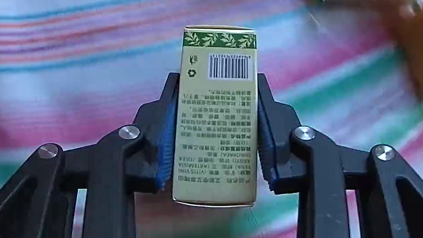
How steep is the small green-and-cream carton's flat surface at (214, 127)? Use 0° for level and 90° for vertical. 10°
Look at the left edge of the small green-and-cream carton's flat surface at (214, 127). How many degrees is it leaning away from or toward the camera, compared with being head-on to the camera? toward the camera by 2°
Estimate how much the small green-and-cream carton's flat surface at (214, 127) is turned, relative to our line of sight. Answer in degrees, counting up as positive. 9
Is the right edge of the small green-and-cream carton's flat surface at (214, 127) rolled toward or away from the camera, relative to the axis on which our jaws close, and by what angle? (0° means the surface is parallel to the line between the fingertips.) away from the camera by 1°
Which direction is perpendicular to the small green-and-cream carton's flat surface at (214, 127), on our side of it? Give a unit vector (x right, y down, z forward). x=0.02, y=-0.18, z=-0.98
